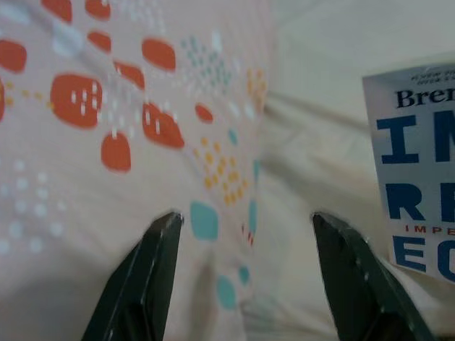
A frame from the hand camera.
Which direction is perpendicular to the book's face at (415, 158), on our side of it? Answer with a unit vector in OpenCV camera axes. (-0.61, 0.53, -0.59)
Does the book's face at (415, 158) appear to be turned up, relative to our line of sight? No
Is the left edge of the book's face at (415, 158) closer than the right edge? No
